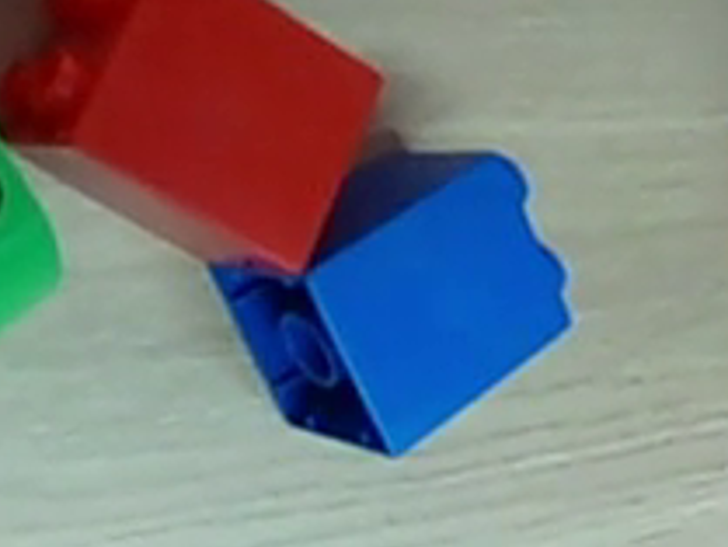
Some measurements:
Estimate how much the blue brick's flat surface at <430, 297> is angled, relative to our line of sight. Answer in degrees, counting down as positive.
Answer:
5
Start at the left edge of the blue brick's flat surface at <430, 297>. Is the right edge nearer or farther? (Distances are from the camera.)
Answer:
Farther.
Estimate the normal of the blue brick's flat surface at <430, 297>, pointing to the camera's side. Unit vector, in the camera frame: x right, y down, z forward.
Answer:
[0.54, 0.07, -0.84]
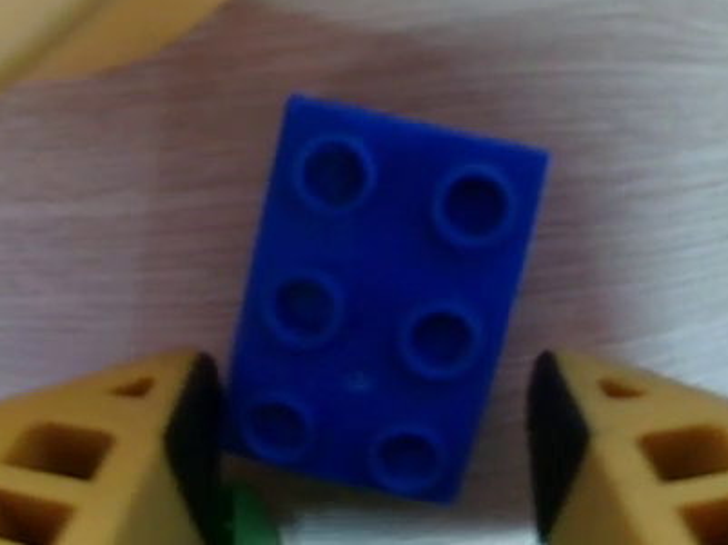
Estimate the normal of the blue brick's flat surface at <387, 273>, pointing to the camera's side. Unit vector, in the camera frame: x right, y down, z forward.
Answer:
[-0.12, 0.18, -0.98]
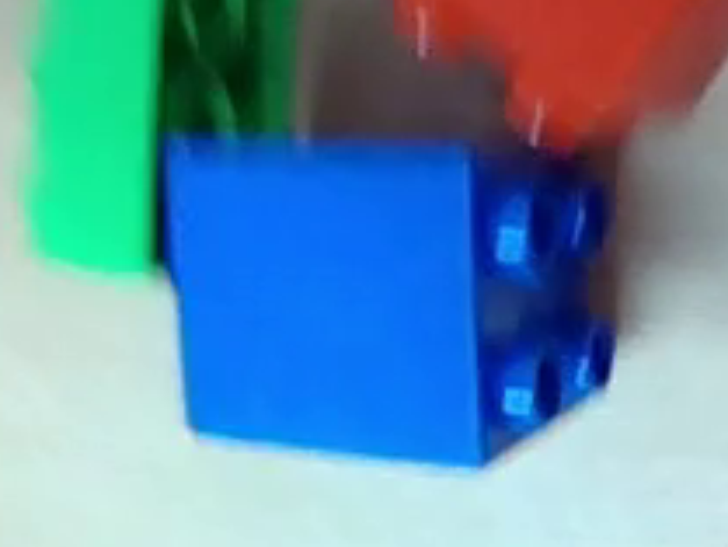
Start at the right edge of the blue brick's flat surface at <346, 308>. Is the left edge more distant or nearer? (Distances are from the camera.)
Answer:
More distant.
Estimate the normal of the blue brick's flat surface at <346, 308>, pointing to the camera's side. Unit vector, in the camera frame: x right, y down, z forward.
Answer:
[-0.50, 0.14, -0.86]
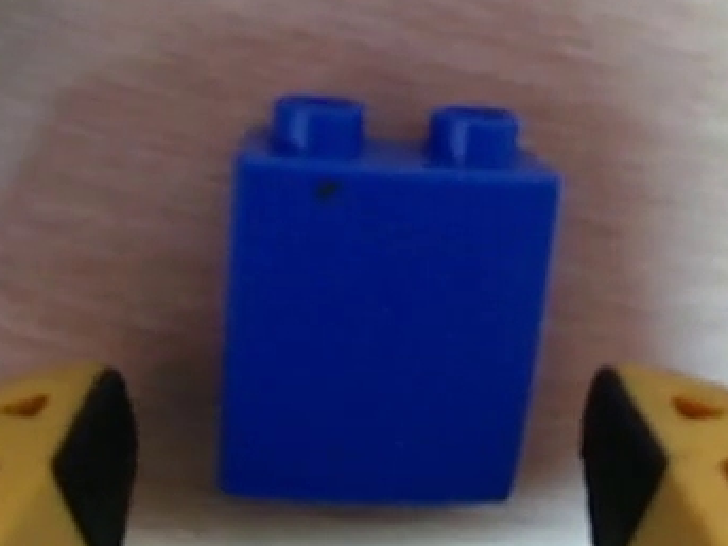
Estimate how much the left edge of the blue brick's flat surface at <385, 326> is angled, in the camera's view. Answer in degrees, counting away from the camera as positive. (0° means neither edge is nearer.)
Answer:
-4
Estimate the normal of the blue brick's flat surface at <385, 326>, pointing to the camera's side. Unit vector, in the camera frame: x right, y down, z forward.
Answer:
[0.05, 0.33, -0.94]
